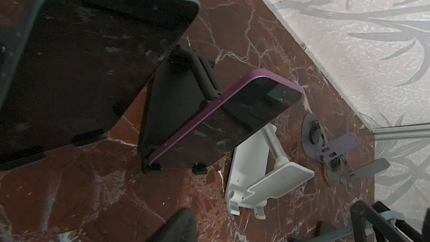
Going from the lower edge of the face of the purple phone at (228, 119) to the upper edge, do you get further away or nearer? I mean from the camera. Nearer.
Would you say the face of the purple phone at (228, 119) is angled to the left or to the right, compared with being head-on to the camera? To the right.
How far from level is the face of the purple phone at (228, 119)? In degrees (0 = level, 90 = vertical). 65°.
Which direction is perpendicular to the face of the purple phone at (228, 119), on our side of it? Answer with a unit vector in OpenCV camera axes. (0.20, 0.86, -0.47)
